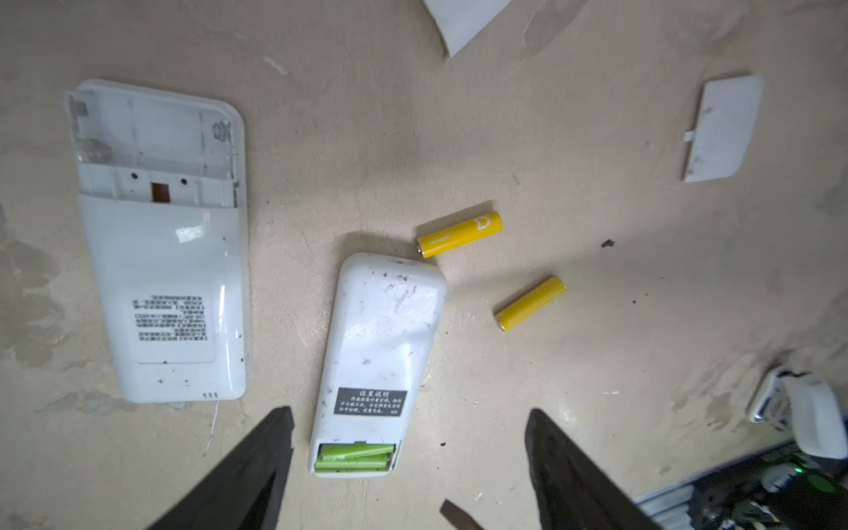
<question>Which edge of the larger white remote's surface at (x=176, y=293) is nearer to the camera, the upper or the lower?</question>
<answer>Upper.</answer>
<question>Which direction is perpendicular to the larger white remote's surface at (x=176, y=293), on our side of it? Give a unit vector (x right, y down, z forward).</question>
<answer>x=0.26, y=0.37, z=-0.89</answer>
